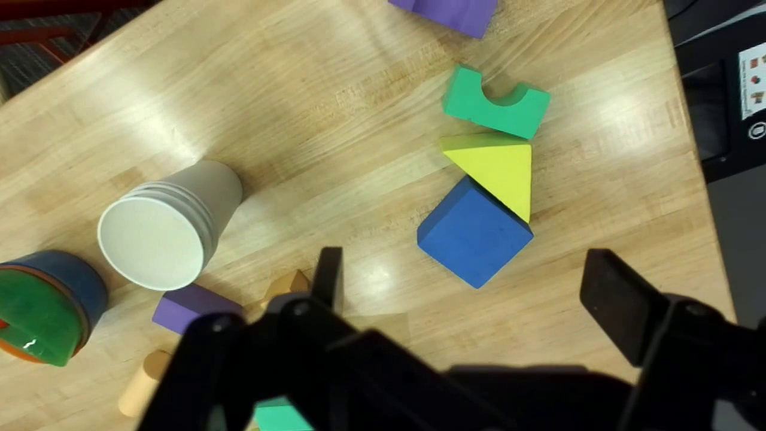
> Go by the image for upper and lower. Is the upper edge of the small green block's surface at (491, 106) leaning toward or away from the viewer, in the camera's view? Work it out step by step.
Normal (right, down, forward): (-0.06, 0.40, -0.92)
Result: Toward.
